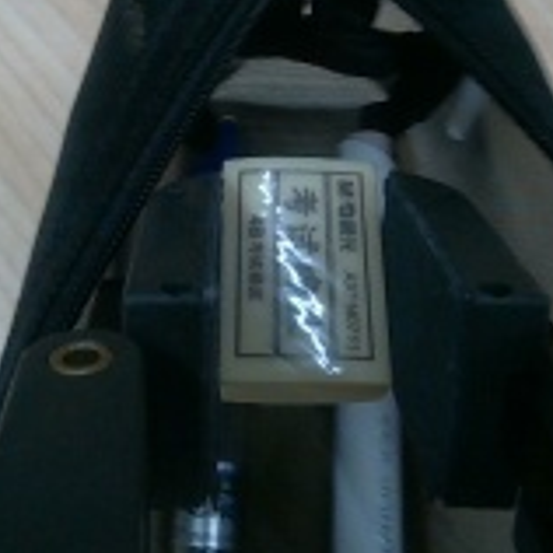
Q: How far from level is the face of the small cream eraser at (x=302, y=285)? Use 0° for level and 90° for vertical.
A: 6°
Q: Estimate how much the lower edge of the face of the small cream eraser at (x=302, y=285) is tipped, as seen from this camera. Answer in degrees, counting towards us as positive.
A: 22
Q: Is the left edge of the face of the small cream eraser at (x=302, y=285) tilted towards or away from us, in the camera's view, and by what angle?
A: towards us by 5°
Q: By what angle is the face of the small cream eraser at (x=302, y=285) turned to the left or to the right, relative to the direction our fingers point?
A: to the left by 1°
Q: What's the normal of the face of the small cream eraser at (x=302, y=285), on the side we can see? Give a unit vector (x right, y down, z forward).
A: x=0.05, y=-0.38, z=-0.93
